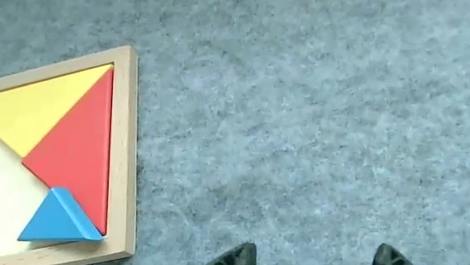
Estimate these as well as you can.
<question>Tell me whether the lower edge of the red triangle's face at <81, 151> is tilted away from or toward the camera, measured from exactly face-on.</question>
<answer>toward</answer>
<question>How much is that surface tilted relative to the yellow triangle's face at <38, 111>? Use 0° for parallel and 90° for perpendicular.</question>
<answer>2 degrees</answer>
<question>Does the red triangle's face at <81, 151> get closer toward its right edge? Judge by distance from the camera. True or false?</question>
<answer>true</answer>
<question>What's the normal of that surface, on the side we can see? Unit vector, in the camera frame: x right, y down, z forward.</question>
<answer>(-0.28, -0.50, -0.82)</answer>
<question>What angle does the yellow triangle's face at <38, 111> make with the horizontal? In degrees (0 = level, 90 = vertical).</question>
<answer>1 degree</answer>
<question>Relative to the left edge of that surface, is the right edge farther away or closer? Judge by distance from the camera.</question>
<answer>closer</answer>
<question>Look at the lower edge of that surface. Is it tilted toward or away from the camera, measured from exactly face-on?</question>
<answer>toward</answer>
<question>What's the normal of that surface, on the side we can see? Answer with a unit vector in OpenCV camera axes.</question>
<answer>(-0.30, -0.51, -0.81)</answer>
